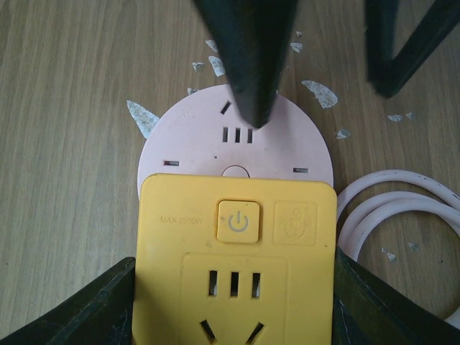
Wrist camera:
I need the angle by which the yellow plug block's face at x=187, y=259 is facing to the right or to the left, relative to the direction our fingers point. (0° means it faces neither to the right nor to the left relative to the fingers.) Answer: 0°
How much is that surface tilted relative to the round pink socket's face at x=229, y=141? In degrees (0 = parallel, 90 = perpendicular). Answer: 6°
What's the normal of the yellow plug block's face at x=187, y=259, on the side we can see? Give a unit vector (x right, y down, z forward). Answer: (-0.01, -0.08, -1.00)
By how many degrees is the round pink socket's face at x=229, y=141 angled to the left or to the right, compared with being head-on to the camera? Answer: 2° right
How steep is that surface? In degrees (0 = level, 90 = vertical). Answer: 4°
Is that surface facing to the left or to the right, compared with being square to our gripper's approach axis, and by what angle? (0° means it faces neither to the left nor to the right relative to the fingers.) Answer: 3° right
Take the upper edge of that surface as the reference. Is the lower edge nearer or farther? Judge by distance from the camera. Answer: nearer
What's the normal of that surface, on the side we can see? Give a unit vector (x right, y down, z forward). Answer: (0.03, -0.17, -0.99)
